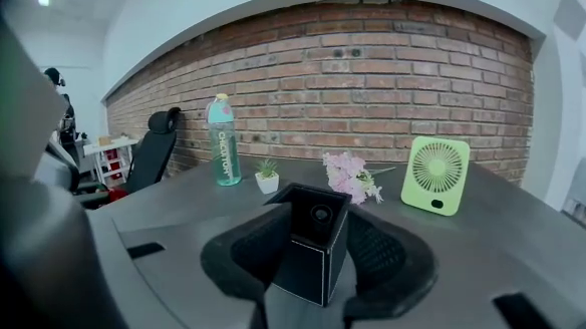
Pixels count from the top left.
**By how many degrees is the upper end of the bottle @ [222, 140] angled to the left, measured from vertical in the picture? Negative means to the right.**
7

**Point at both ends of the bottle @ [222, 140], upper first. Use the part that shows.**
[218, 93] and [229, 185]

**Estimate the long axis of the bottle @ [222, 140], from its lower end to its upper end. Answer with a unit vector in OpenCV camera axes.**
[-0.08, -0.94, -0.32]

